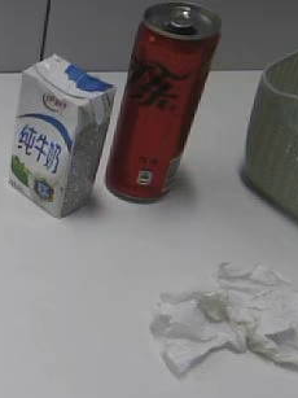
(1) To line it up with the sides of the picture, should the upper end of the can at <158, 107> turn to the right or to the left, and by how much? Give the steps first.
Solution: Ends: upper <190, 3>; lower <130, 201>
Result: turn it left by 17 degrees
